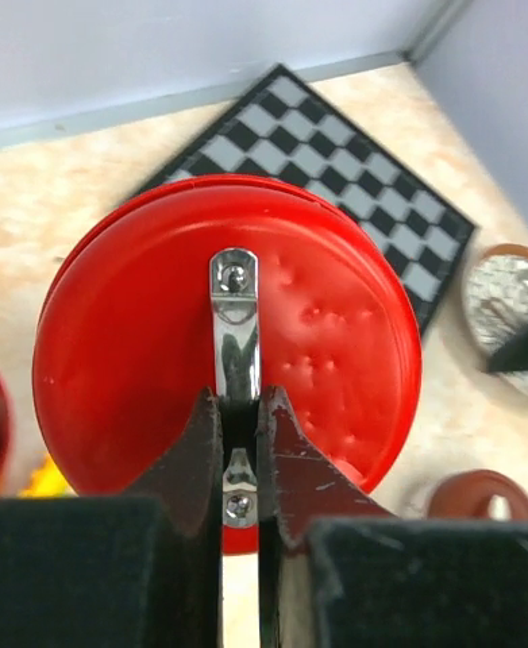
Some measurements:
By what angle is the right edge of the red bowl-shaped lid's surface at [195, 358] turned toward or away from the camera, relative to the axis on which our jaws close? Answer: 10 degrees away.
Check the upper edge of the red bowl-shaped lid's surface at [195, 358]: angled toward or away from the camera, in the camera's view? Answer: Toward.
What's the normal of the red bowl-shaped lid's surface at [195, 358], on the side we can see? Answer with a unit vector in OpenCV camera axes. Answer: [0.20, 0.19, -0.96]
